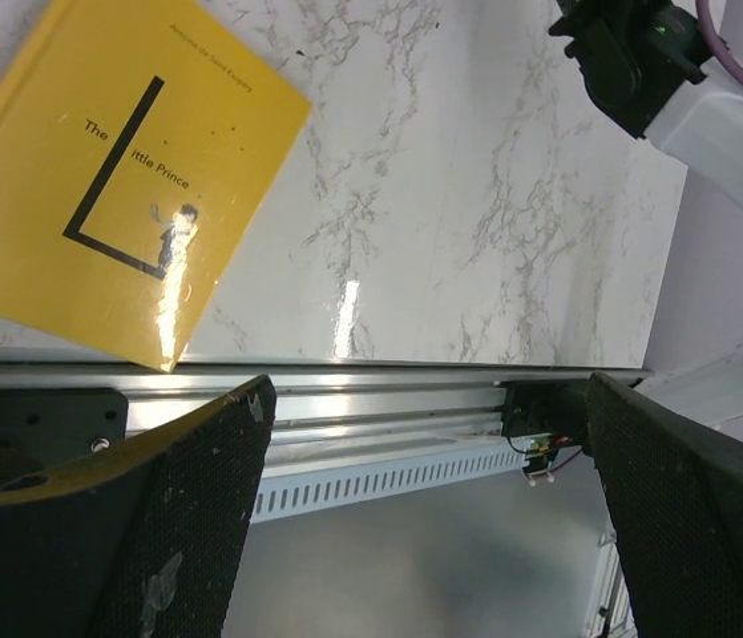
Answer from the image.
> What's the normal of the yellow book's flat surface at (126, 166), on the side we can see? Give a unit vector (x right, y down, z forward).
[0.58, 0.21, -0.79]
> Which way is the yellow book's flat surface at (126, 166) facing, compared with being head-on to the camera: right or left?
Right
